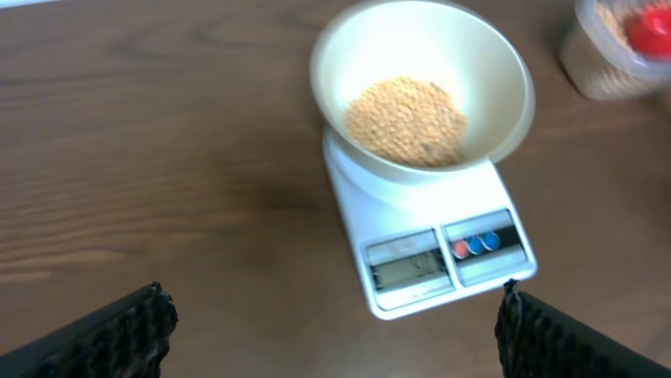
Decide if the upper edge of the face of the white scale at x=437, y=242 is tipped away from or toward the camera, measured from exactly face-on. Away
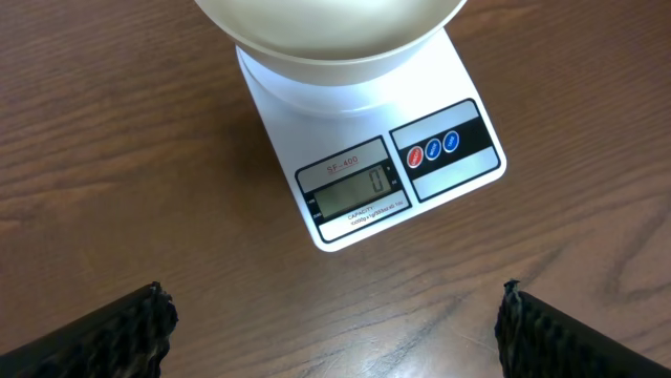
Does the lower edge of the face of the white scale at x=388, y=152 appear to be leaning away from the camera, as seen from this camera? No
